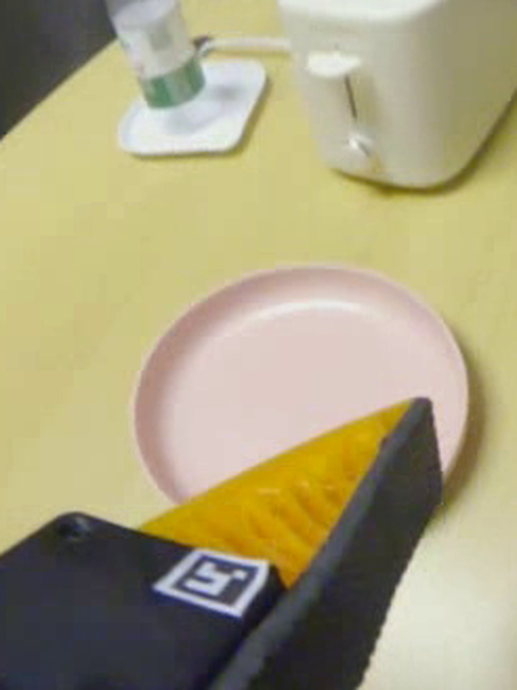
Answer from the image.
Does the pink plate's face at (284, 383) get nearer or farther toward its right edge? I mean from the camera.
Nearer.
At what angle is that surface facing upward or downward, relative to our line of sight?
Up by 25°.
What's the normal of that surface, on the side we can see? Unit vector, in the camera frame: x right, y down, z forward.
[-0.35, -0.46, -0.82]
